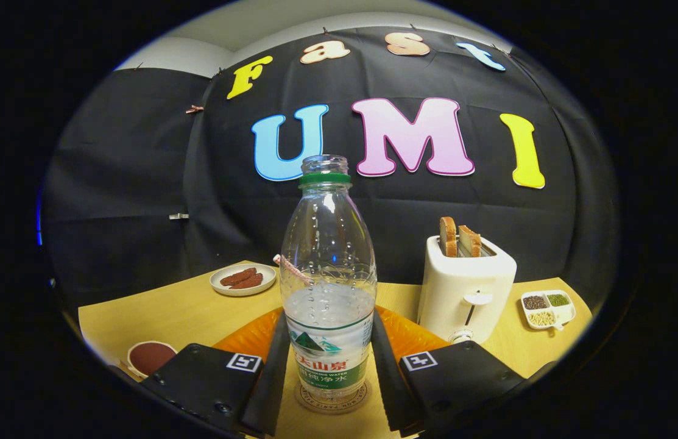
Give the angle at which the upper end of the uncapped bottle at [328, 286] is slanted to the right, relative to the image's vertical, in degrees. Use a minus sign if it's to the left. -1
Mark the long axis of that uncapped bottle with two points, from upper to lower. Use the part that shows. [327, 154] and [331, 411]
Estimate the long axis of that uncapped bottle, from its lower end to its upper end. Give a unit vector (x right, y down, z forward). x=-0.01, y=-0.99, z=0.10
